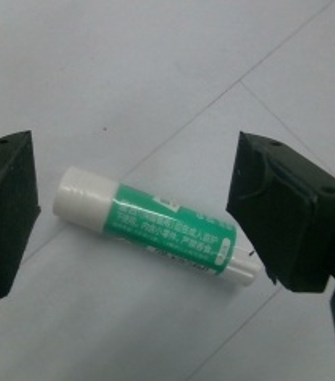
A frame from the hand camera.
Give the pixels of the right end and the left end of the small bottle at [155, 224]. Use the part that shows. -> [262, 265] and [58, 187]
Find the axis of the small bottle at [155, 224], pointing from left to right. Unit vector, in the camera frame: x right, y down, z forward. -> (0.93, 0.35, 0.08)
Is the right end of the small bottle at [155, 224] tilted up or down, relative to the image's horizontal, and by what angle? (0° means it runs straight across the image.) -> Down by 21°
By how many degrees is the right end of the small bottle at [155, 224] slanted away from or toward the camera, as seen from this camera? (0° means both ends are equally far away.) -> Away from the camera by 5°
